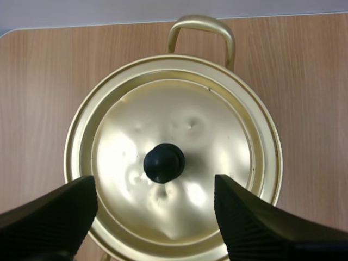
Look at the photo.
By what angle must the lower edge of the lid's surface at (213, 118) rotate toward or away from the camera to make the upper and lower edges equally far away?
turn it away from the camera by 5°
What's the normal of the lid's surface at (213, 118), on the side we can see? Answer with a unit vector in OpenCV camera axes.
(-0.15, -0.03, -0.99)
